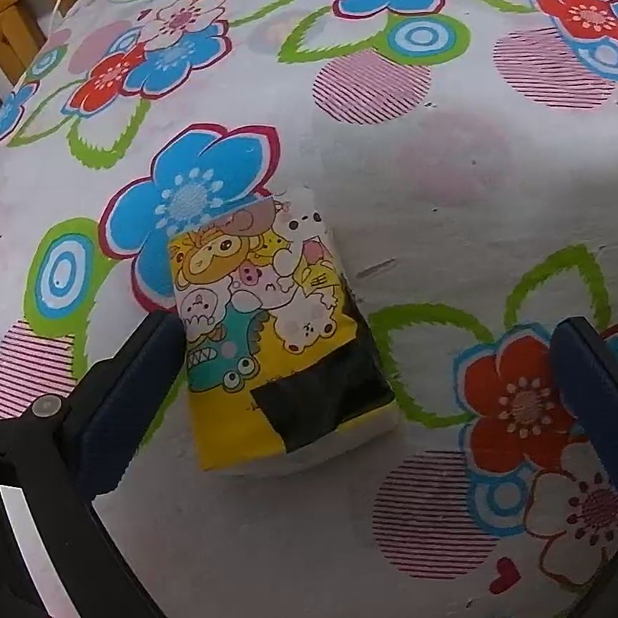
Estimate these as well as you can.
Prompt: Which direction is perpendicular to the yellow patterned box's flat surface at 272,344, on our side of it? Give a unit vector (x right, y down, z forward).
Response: (-0.28, -0.37, -0.89)

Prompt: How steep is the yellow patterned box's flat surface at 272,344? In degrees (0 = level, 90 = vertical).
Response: 2 degrees

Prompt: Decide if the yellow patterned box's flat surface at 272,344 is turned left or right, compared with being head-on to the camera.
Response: left

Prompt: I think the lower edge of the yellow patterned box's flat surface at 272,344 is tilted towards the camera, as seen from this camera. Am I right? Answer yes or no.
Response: yes

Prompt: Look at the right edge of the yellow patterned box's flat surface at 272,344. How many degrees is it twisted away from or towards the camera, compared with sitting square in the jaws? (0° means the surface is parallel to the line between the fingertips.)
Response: 11 degrees towards

